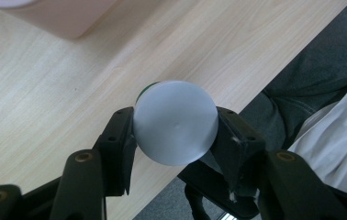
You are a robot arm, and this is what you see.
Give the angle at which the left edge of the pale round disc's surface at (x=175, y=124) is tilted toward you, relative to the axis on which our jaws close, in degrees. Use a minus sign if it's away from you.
1

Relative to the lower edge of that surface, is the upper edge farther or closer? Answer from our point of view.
Closer.

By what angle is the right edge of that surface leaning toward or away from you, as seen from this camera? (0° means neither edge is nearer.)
Away by 8 degrees.

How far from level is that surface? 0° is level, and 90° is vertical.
13 degrees.

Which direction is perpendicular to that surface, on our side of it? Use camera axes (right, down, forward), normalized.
x=0.12, y=0.09, z=-0.99

